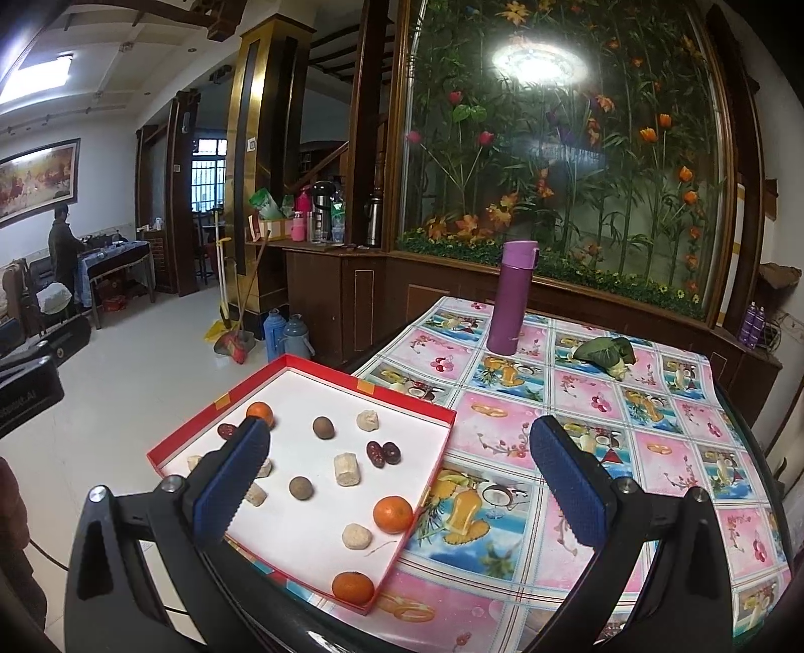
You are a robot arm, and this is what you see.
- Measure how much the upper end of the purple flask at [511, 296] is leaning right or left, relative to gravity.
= 3 deg left
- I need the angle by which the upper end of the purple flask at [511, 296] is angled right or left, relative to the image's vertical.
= 10 deg right
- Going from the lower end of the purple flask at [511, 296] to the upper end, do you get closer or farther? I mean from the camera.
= closer
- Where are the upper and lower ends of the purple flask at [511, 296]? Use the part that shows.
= [520, 237] and [500, 354]
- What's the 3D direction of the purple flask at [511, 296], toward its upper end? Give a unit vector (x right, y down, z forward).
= (0.05, -0.91, -0.41)
